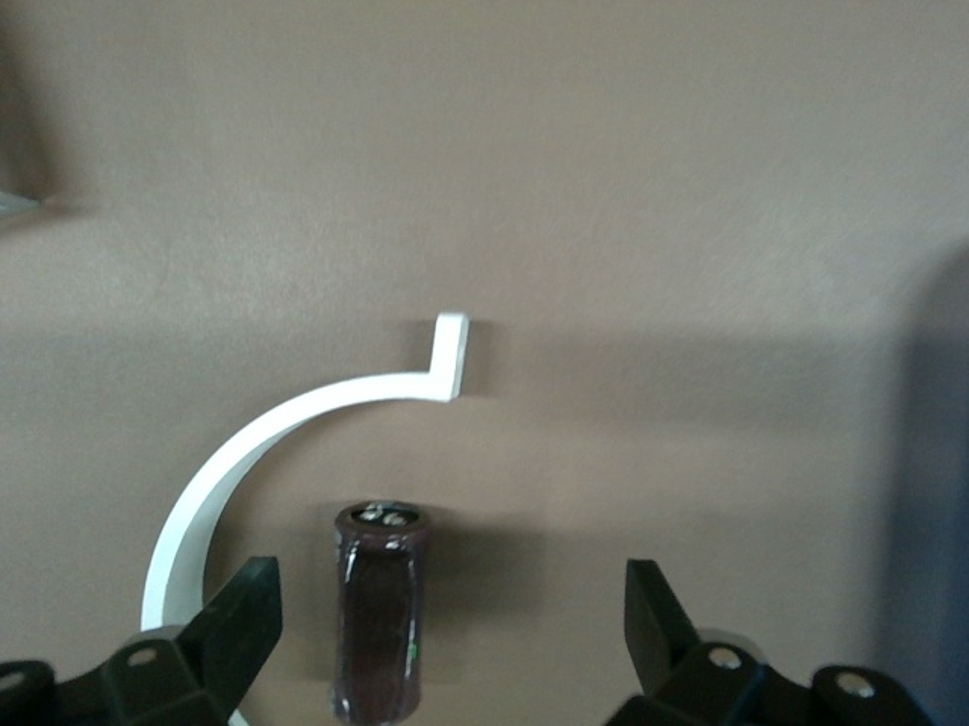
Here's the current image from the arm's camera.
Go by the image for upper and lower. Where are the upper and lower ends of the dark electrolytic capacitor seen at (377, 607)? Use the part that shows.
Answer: (380, 502) and (375, 725)
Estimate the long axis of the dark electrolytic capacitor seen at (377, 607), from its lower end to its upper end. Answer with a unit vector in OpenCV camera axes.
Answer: x=0.03, y=-1.00, z=-0.04
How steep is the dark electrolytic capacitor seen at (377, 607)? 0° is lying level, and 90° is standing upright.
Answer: 1 deg
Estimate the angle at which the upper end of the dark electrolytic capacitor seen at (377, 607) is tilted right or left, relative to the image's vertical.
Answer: 1 deg right
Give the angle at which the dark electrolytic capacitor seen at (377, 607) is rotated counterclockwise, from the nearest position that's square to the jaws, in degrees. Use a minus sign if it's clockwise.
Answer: -3
